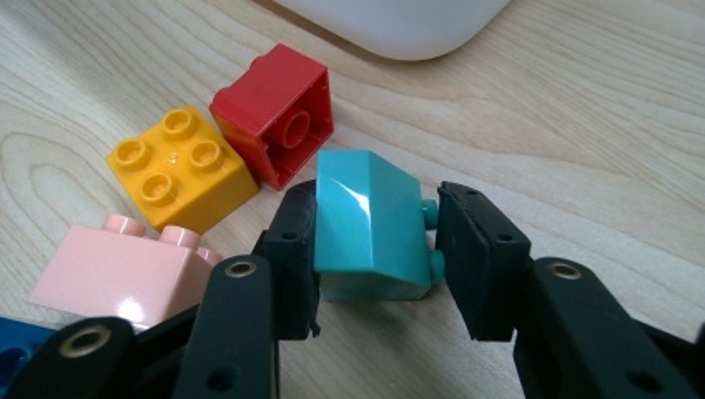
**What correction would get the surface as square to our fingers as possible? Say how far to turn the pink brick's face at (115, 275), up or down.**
turn it down by 42°

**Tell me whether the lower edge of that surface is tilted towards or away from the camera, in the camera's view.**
towards

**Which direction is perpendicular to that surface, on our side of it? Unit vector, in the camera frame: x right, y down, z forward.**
[-0.03, -0.40, -0.92]

